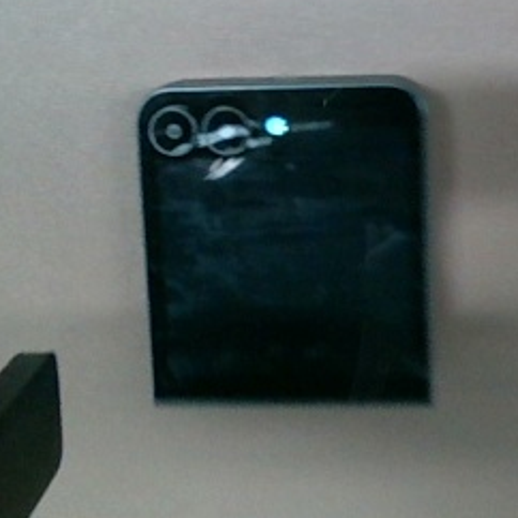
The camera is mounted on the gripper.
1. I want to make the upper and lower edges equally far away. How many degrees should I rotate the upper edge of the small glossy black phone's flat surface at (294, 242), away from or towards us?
turn it away from us by 18°
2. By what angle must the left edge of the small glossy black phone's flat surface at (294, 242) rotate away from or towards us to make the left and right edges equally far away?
turn it towards us by 7°
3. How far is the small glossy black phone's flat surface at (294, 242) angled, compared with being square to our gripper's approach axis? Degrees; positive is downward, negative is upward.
0
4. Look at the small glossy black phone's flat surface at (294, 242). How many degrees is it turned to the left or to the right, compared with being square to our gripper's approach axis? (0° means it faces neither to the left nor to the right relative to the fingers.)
left by 3°
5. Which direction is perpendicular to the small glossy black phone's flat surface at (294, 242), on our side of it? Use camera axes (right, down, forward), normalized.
[-0.16, 0.32, -0.93]
